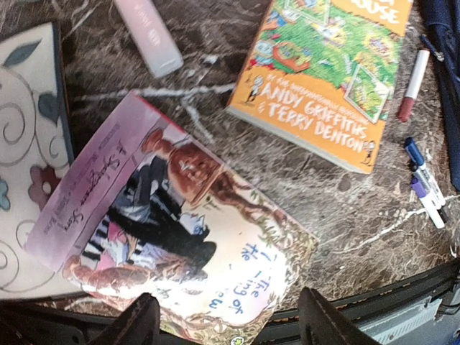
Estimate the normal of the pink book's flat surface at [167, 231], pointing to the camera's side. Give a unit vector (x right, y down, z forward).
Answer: [0.41, -0.02, -0.91]
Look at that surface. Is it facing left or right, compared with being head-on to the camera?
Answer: Right.
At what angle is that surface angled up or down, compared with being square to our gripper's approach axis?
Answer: 24 degrees up.
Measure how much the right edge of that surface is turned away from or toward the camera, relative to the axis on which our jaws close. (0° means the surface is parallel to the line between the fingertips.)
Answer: 24 degrees away from the camera.
